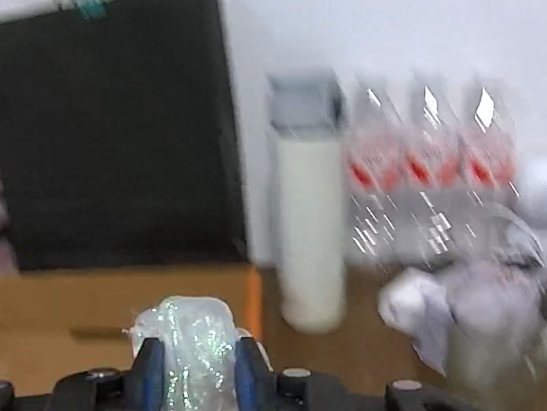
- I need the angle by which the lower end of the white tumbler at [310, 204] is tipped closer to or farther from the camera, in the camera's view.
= farther by 24°
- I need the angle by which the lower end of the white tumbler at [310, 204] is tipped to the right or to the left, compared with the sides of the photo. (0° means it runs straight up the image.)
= right by 3°
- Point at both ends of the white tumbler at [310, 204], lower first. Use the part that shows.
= [314, 334] and [302, 74]
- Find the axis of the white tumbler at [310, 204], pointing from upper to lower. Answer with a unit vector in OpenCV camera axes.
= (0.07, 0.92, 0.38)
